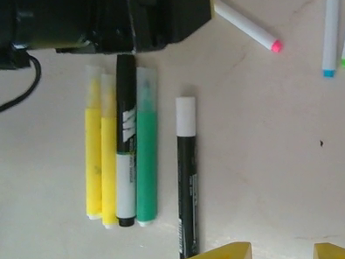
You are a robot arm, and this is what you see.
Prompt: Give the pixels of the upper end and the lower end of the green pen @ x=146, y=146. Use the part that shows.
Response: x=146, y=68 and x=147, y=226

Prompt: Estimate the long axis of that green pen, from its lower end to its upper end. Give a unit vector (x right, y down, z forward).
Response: x=0.01, y=-0.99, z=-0.12

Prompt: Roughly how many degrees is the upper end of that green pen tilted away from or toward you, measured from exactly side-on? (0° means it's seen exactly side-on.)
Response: toward me by 10 deg

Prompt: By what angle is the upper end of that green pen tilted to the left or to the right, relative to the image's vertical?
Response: 0 deg

